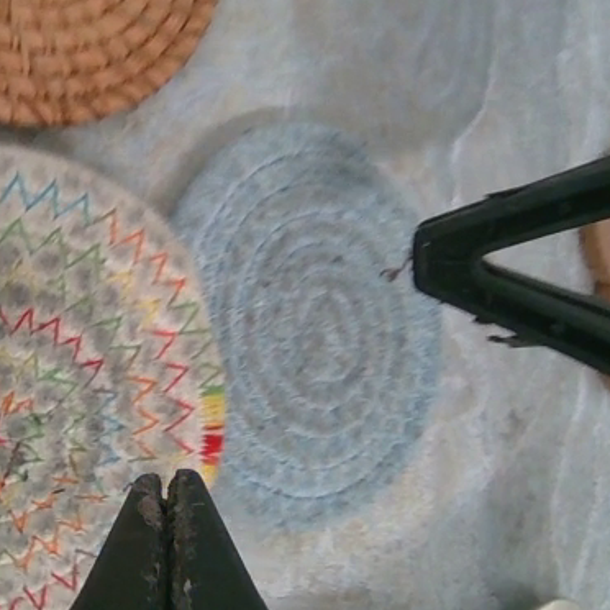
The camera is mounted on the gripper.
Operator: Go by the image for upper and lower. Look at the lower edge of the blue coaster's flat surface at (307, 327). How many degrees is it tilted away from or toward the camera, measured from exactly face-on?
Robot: 2 deg away
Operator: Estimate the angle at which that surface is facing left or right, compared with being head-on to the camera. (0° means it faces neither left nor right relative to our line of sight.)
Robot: 43 deg right
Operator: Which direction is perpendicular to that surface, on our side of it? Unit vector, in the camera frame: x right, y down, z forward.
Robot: [0.68, 0.00, -0.73]
